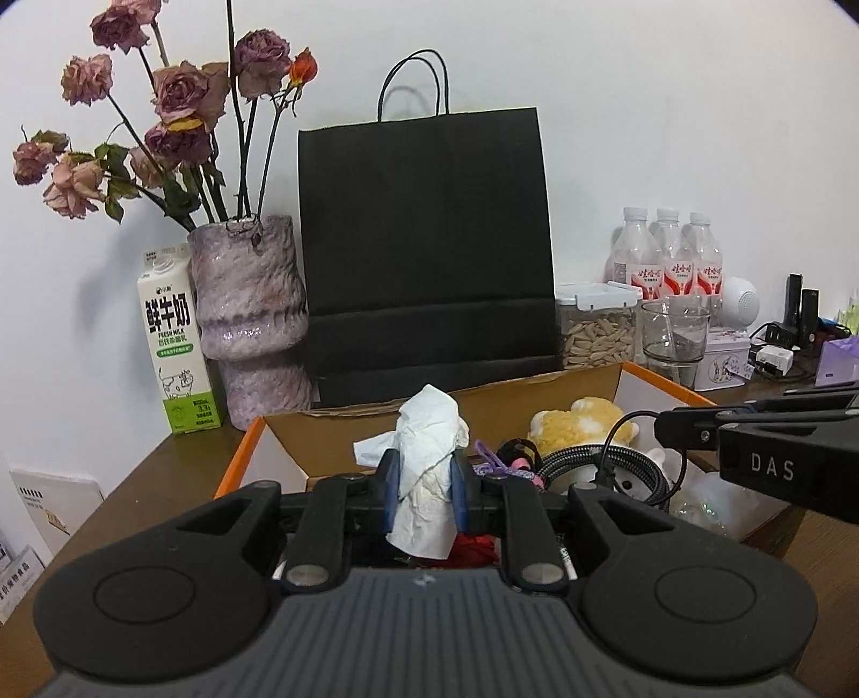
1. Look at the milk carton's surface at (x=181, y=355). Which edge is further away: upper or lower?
Lower
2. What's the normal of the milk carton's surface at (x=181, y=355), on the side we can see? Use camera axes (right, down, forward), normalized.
(0.30, 0.20, -0.93)
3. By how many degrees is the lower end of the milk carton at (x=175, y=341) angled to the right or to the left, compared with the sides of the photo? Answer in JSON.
{"direction": "right", "degrees": 11}
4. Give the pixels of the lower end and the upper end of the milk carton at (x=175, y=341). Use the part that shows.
(x=197, y=432) and (x=162, y=248)
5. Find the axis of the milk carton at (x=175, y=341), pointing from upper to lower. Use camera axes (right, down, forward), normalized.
(0.08, 0.97, 0.23)
